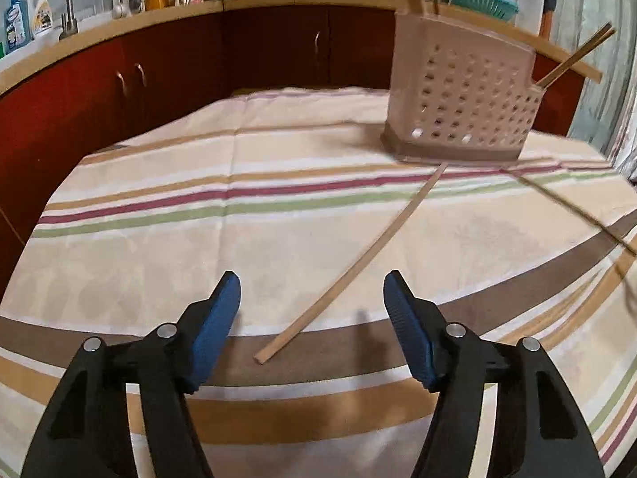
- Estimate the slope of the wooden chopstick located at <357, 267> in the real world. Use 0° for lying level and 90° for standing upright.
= 0°
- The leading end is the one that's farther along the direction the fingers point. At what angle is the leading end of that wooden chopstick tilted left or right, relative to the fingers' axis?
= 46° right
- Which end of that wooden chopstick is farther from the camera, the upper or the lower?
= the upper end
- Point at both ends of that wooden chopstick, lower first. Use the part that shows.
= <258, 362> and <447, 163>
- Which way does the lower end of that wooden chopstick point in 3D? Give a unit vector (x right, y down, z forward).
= (-0.66, 0.56, -0.51)
